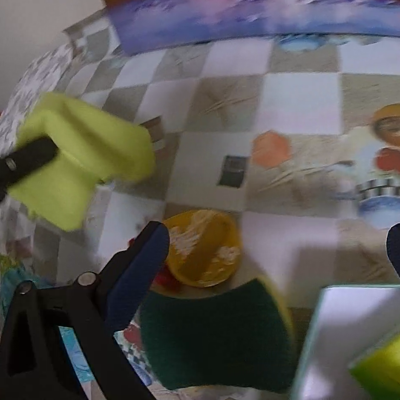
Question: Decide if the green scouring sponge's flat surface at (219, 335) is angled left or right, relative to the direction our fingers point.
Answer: Left.

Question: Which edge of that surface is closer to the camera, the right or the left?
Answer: The right edge.

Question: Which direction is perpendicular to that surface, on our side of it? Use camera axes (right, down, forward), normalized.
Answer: (-0.44, -0.23, -0.87)

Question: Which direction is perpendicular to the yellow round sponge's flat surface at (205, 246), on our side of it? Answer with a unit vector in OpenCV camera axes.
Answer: (-0.41, -0.26, -0.88)

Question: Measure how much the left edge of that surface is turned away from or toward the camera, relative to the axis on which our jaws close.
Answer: Away from the camera by 9°.

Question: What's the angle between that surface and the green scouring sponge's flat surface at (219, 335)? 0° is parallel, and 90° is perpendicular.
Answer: 2°.

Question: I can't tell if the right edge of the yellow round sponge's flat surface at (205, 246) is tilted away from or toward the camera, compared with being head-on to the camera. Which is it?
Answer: Toward the camera.

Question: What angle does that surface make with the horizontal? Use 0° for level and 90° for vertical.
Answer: 2°.

